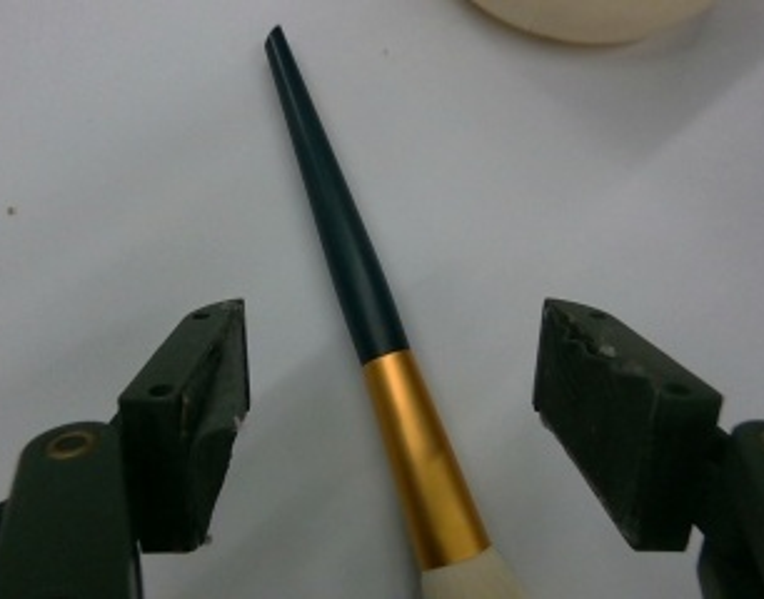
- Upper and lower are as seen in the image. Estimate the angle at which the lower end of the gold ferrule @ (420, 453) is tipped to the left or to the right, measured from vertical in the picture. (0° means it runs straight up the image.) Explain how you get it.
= Ends: lower (457, 561); upper (387, 356)
Result: To the right by 19°.
